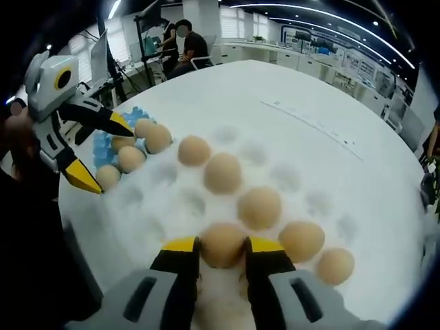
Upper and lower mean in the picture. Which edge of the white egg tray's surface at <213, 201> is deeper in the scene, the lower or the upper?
upper

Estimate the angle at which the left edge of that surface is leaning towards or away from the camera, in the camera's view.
away by 6 degrees

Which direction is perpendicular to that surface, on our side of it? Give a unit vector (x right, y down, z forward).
x=-0.05, y=-0.64, z=-0.77

